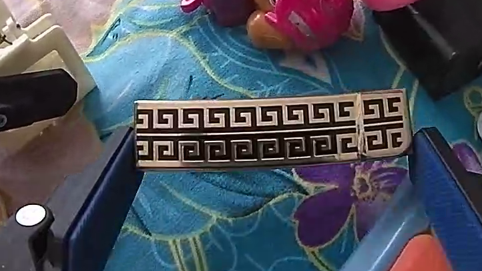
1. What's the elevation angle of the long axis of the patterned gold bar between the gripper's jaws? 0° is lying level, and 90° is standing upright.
2 deg.
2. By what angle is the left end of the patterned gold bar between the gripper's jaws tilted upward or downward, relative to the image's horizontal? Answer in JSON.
{"direction": "down", "degrees": 4}
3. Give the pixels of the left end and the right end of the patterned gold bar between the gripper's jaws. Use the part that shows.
[135, 140] and [410, 119]
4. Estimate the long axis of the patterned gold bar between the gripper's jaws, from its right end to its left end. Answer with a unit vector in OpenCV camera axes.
[-1.00, 0.07, 0.06]
